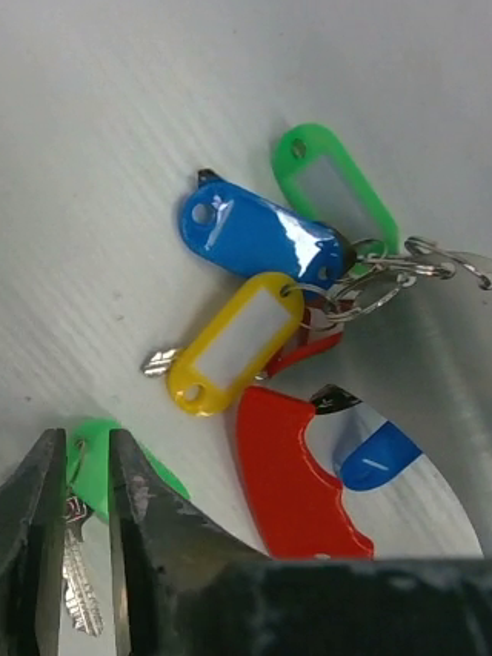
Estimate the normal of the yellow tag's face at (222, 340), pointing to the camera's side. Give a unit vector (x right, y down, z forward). x=0.37, y=0.16, z=-0.92
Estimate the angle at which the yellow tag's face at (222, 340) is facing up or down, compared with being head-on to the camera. down by 11 deg
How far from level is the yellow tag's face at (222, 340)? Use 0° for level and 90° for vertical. 15 deg
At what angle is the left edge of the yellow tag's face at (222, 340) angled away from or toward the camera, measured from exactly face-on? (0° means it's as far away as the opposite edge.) toward by 20 deg
